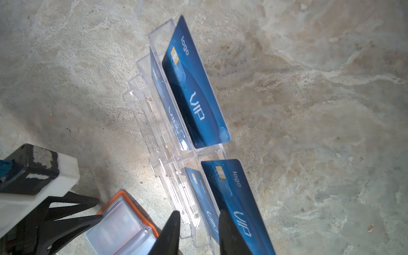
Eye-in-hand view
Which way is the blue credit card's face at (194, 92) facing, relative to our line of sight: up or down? down
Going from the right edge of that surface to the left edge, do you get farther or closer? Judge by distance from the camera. farther
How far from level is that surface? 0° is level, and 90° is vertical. 53°
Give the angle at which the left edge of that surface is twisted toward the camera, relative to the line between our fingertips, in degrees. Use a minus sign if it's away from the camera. -55
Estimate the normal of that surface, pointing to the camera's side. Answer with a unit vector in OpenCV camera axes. x=-0.79, y=0.31, z=-0.54
